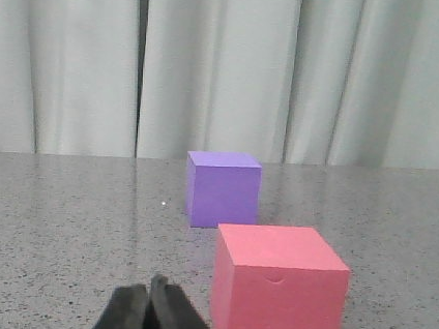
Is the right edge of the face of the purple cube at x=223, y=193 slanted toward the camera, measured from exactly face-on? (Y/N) N
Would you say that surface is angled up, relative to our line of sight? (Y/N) N
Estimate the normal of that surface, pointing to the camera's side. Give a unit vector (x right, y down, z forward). x=0.17, y=0.28, z=-0.95
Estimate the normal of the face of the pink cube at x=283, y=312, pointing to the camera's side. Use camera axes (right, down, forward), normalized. x=0.09, y=0.27, z=-0.96
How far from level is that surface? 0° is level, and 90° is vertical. 89°
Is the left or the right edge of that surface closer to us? the left edge
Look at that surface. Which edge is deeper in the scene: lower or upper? the lower edge
